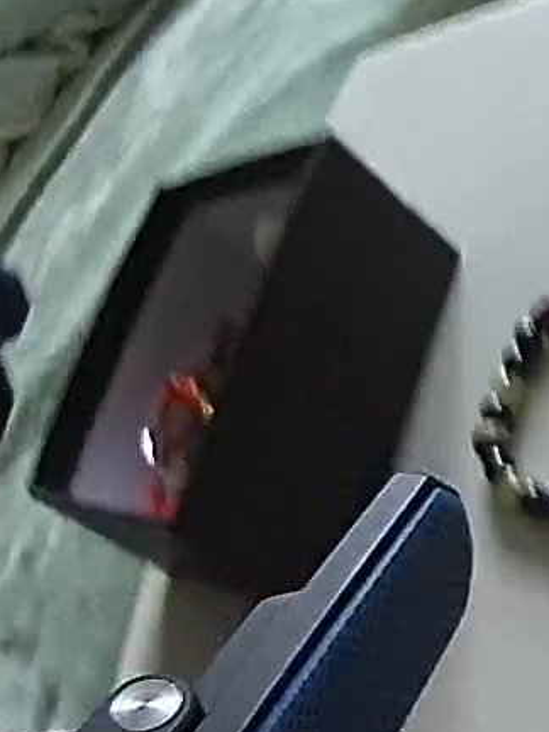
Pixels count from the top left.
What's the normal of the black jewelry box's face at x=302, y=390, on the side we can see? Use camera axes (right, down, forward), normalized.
x=0.56, y=-0.04, z=-0.83
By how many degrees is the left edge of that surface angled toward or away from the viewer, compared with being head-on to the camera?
35 degrees toward.
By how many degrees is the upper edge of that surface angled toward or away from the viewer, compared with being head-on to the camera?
2 degrees away.
